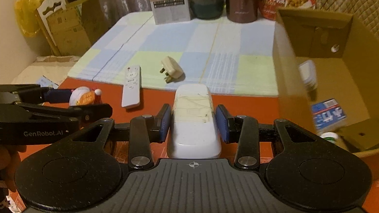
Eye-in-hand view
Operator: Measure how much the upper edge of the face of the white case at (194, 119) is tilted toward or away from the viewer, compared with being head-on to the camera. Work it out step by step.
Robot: Normal (right, down, forward): (-0.03, -0.74, -0.67)
Result: 44 deg away from the viewer
